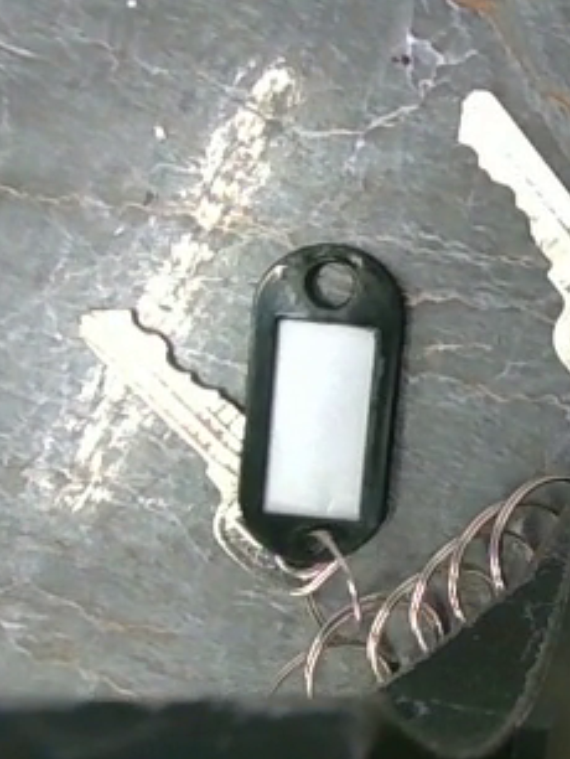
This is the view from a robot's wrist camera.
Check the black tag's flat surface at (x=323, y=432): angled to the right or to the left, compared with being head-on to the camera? To the left.
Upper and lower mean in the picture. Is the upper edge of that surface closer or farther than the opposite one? Closer.
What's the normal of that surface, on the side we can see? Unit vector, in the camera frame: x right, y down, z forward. x=-0.18, y=0.21, z=-0.96
